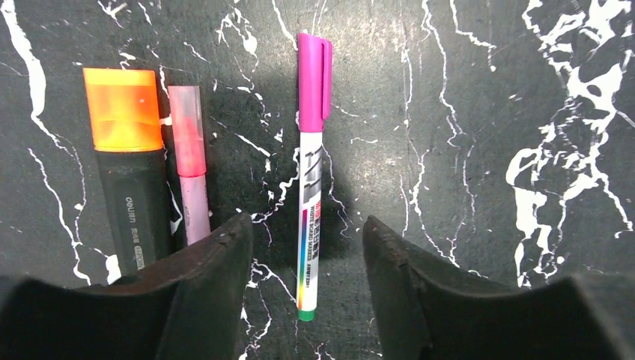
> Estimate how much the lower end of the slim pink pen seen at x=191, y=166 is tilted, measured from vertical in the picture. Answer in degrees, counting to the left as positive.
-5
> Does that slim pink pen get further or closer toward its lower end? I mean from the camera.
Further
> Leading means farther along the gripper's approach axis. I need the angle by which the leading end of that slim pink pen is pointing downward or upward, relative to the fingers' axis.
Up by 56°
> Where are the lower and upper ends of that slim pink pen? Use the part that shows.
x=198, y=243 and x=184, y=86
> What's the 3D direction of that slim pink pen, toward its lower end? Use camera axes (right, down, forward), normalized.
[-0.02, 0.96, 0.27]
